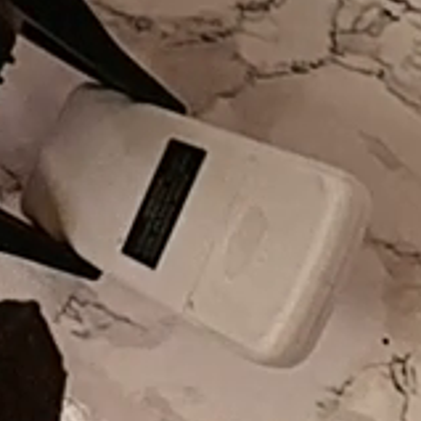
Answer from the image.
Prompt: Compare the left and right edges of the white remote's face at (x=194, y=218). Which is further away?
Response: left

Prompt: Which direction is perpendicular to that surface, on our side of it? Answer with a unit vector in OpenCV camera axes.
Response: [-0.66, -0.30, -0.69]

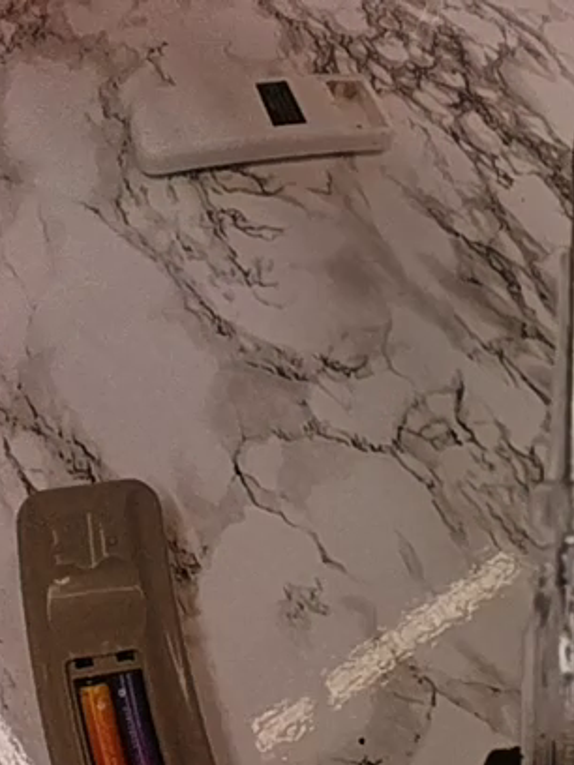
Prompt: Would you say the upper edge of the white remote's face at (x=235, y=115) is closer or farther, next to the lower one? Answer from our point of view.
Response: farther

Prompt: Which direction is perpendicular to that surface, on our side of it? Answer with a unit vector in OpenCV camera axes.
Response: [0.10, -0.48, -0.87]

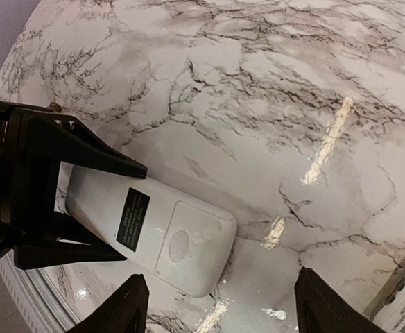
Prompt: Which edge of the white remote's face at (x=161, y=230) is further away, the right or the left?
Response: left

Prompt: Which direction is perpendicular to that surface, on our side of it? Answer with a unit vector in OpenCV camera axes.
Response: [-0.38, -0.10, -0.92]

